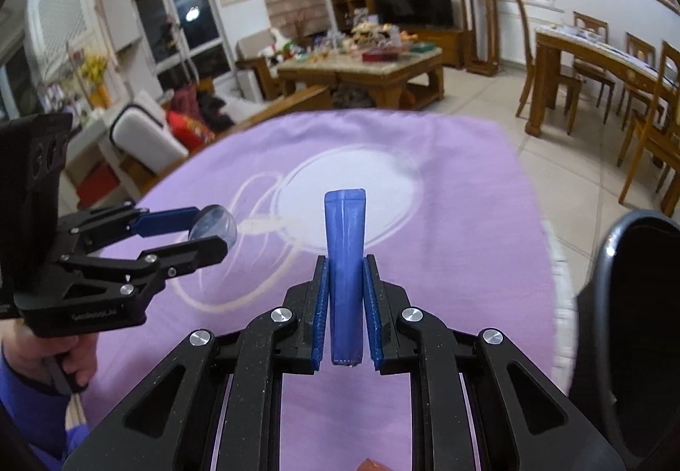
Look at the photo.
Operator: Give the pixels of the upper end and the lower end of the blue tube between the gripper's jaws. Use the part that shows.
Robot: (347, 189) and (345, 365)
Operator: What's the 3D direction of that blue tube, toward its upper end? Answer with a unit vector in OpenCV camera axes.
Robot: [0.02, -0.91, 0.42]
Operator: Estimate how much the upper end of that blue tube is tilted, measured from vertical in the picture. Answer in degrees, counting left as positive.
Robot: -1
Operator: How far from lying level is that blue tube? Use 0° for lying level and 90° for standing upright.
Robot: 14°
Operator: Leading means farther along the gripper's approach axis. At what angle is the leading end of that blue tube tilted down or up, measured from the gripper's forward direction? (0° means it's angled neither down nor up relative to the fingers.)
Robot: 43° up
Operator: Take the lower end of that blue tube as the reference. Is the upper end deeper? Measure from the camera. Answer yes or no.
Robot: Yes
